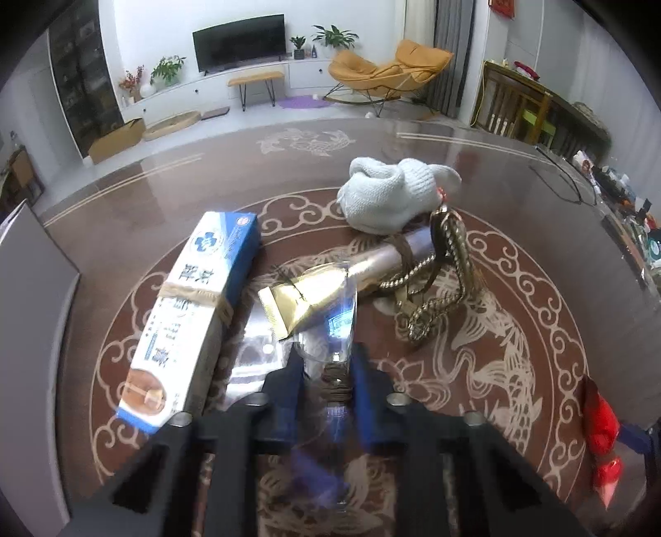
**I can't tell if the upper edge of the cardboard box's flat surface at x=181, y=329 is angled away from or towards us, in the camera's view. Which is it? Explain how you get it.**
Normal (right, down, forward): (0.02, -0.59, -0.80)
Result: away from us

